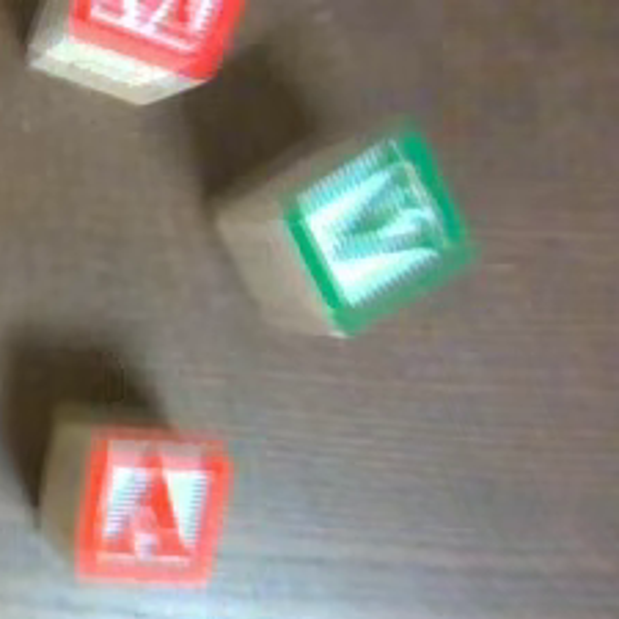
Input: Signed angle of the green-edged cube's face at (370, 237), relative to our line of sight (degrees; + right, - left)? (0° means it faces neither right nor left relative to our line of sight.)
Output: 32
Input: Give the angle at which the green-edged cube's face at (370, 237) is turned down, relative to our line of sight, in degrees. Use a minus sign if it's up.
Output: 3
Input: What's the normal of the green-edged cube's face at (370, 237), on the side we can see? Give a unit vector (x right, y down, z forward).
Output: [0.50, 0.10, -0.86]
